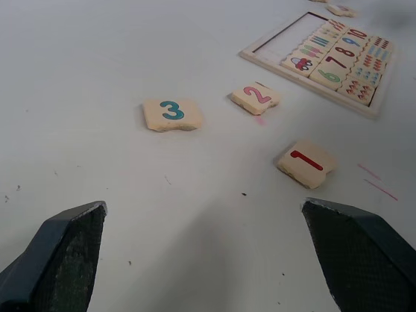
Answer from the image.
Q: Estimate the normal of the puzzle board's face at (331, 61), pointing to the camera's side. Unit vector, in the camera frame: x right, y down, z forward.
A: x=0.25, y=-0.69, z=-0.68
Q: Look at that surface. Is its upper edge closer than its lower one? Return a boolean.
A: False
